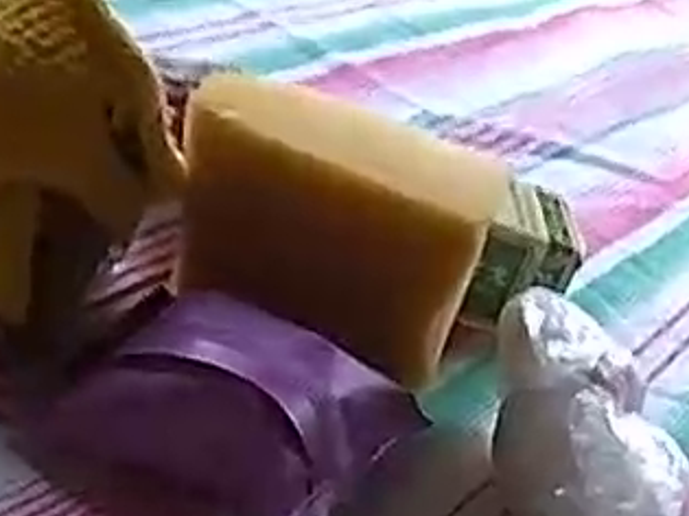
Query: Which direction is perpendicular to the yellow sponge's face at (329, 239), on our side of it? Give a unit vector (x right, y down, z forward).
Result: x=-0.16, y=0.47, z=-0.87
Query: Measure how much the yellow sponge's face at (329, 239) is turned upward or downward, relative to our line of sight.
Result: down by 28°
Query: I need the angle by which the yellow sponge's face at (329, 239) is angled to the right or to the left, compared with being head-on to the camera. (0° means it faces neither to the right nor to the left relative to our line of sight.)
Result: left by 11°
